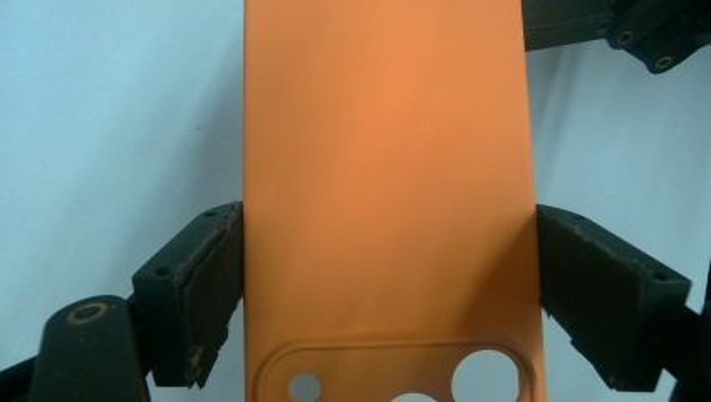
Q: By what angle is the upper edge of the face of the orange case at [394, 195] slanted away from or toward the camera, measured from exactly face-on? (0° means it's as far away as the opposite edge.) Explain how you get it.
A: Normal (right, down, forward): (0.02, -0.08, -1.00)
Result: Away by 6°.
